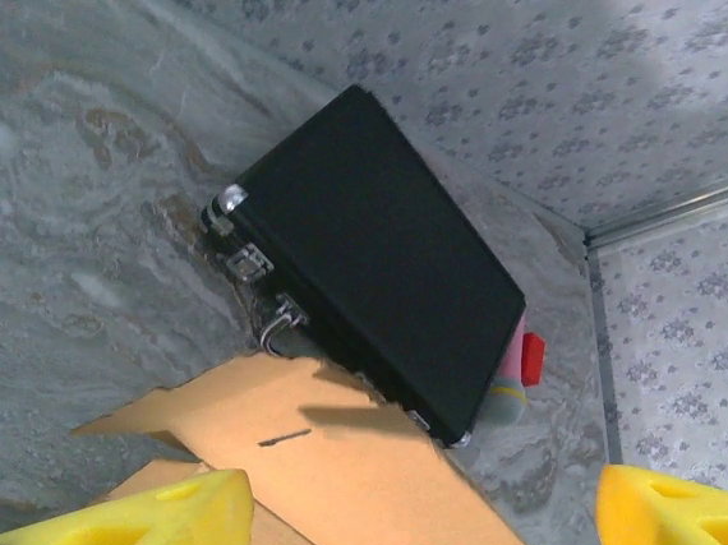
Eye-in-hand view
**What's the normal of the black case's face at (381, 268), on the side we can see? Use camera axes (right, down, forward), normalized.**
(0.59, -0.27, -0.76)

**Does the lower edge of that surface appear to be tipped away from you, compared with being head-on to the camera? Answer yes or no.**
no

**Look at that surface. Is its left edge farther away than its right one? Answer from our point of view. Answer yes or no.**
no

